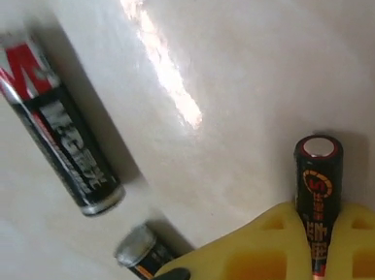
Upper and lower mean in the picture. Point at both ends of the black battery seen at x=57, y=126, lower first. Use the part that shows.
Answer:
x=107, y=210 and x=3, y=36
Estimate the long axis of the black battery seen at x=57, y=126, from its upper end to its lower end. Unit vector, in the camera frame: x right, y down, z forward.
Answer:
[0.36, 0.82, 0.44]
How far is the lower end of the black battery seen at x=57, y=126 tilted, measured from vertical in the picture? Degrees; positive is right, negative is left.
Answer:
31
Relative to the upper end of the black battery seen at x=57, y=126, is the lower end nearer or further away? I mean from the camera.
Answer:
further away
